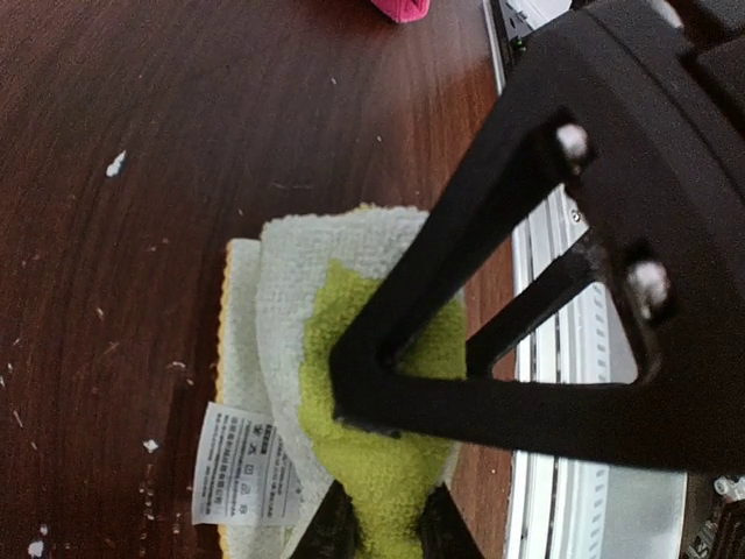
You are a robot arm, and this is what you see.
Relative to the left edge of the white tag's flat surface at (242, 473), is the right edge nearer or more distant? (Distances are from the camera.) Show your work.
Normal (right, down, forward): [0.60, -0.21, -0.77]
Result: more distant

